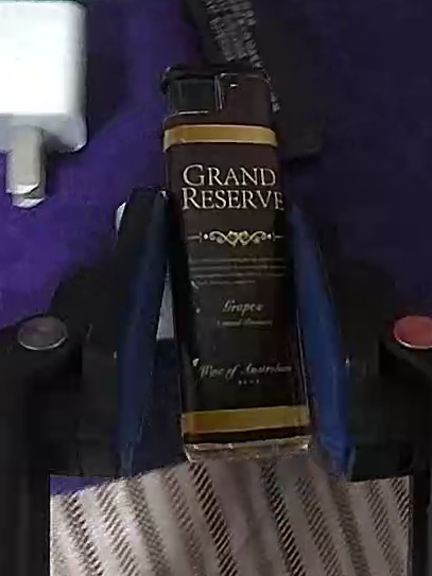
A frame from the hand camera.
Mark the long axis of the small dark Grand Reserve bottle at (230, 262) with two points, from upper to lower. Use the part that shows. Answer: (217, 65) and (244, 456)
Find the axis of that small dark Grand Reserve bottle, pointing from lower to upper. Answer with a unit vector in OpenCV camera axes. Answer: (-0.06, -0.99, 0.11)
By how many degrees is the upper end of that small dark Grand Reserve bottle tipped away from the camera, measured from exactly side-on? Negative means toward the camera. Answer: 9
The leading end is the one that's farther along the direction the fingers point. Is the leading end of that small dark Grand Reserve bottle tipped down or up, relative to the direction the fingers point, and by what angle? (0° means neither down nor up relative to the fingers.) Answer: Up by 47 deg
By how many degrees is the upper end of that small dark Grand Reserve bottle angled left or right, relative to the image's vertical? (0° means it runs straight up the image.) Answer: Left by 4 deg
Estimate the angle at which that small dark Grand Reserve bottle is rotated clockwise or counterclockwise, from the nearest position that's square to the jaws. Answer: Counterclockwise by 5 deg
